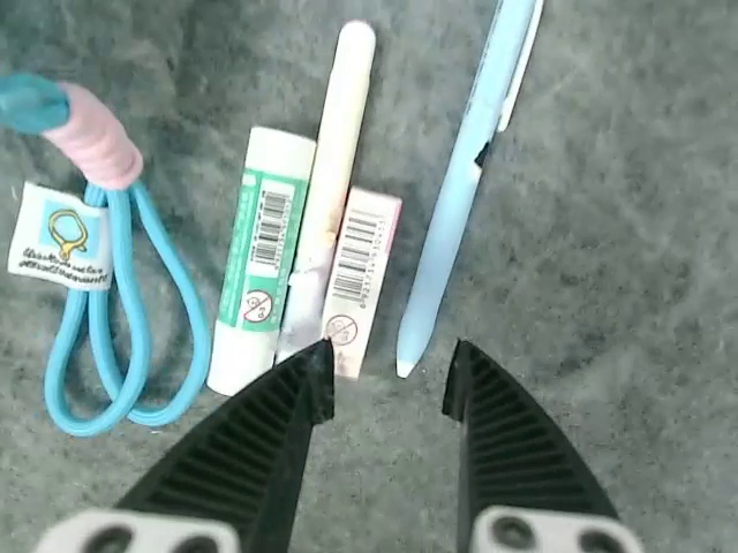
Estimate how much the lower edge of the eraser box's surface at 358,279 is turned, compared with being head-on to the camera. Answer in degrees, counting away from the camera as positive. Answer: 10
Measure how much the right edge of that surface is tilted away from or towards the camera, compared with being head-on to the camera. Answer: 0°
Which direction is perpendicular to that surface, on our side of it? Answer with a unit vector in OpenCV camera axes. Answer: (0.03, 0.17, -0.98)
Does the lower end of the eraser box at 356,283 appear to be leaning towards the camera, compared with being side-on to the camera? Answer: nope
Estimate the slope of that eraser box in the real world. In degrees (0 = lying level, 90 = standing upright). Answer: 0°
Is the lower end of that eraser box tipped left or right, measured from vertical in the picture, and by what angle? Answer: 11° left
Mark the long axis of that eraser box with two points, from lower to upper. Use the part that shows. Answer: 339,376 and 374,190
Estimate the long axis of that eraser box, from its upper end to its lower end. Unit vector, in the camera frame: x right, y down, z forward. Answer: (-0.19, 0.97, 0.17)
